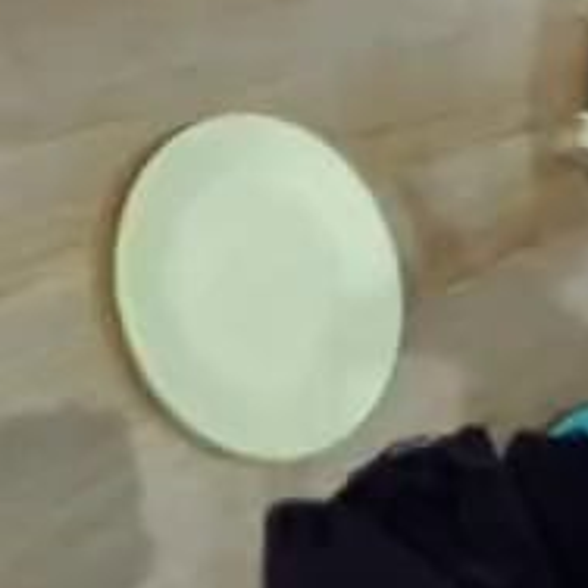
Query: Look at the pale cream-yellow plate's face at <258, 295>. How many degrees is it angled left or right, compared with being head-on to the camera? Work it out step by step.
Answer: Normal (right, down, forward): (0.59, -0.16, -0.79)
Result: 35 deg right
